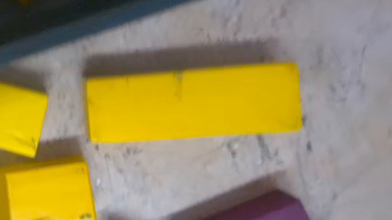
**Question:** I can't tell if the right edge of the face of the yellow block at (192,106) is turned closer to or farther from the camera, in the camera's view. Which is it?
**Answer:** farther from the camera

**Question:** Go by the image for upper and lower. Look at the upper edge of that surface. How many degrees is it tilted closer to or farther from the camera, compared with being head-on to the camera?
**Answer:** 7° closer to the camera

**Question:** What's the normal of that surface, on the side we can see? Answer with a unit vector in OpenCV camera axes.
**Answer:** [0.39, 0.13, -0.91]

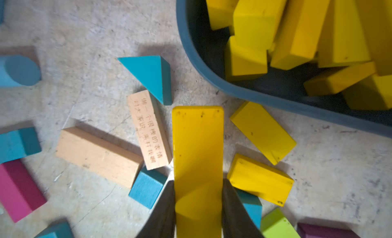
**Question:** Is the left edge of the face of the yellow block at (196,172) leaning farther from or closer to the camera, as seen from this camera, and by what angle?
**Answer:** 2° closer to the camera

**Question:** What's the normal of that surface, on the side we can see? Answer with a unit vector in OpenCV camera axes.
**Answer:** [0.02, 0.14, -0.99]

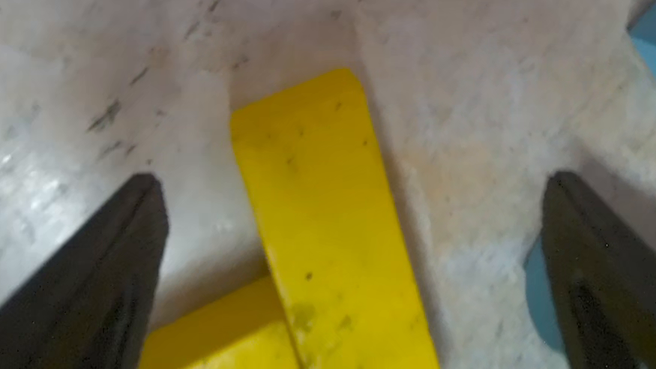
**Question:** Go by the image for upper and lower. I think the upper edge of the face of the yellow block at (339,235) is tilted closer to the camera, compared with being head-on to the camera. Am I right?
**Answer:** yes

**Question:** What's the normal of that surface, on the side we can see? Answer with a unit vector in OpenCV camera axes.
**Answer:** [0.24, 0.47, -0.85]

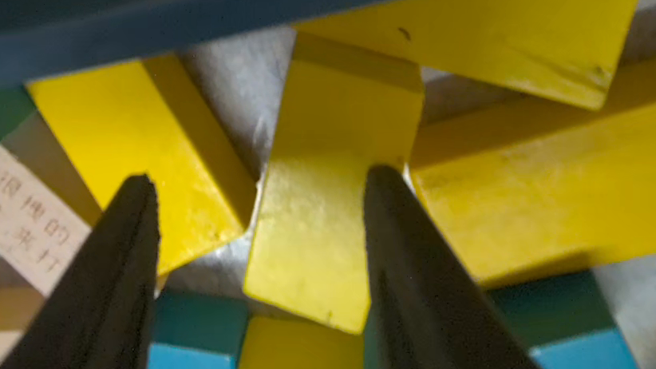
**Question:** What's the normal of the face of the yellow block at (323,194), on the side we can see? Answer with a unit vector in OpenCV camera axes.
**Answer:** [-0.06, 0.57, -0.82]

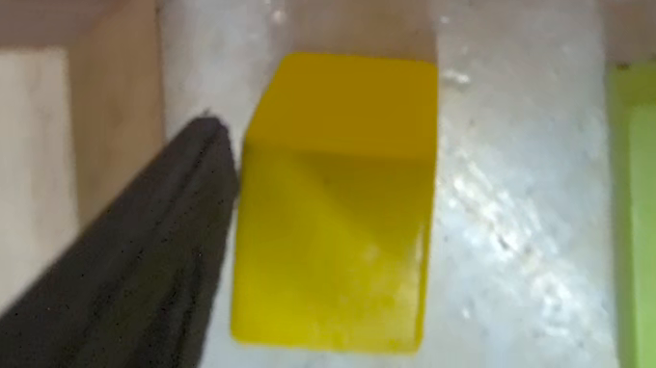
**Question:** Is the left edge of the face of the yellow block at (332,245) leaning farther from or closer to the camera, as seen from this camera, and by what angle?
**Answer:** 9° farther from the camera

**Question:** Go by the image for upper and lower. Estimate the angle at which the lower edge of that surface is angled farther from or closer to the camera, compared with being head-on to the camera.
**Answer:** 31° farther from the camera

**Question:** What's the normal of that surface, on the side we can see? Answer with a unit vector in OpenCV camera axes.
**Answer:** [-0.15, 0.45, -0.88]

